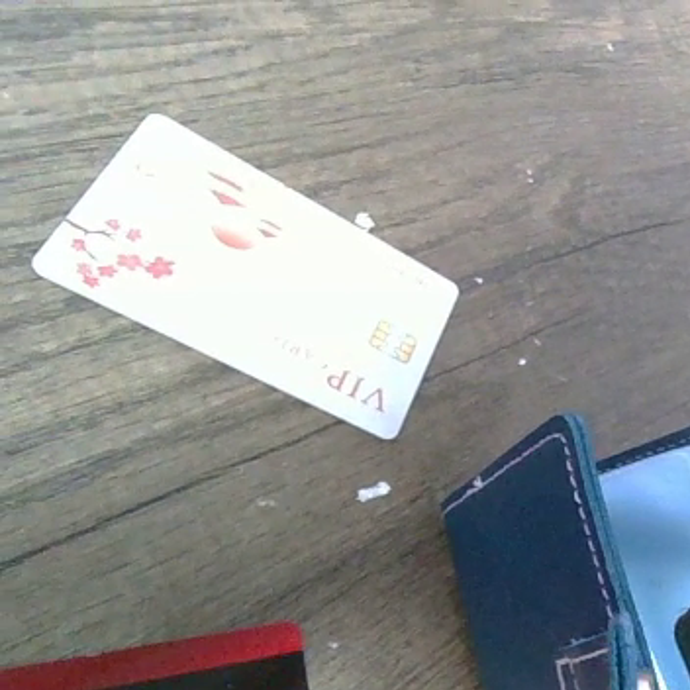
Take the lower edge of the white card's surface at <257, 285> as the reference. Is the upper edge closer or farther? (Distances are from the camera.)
farther
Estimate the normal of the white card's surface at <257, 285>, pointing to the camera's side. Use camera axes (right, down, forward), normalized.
(0.24, -0.43, -0.87)
